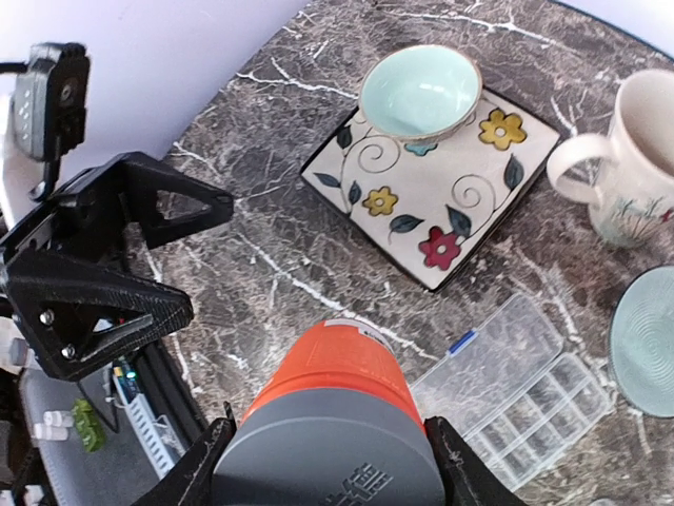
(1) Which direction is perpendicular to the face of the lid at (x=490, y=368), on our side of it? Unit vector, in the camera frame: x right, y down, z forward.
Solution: (-0.39, -0.29, -0.87)
